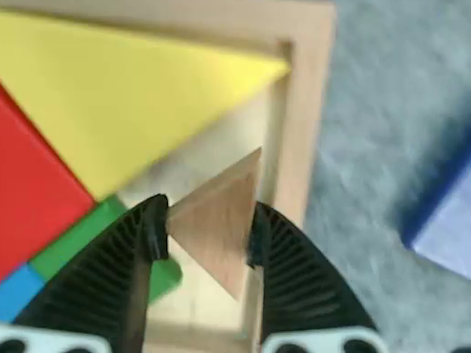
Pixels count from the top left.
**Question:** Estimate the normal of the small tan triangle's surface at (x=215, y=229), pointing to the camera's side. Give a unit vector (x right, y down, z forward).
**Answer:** [-0.07, 0.34, -0.94]

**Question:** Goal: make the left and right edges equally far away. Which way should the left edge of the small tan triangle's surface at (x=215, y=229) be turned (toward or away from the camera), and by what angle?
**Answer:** turn it 8° toward the camera

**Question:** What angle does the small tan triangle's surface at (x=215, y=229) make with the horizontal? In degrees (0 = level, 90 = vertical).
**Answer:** 3°

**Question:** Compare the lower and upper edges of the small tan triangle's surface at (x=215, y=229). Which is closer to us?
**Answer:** upper

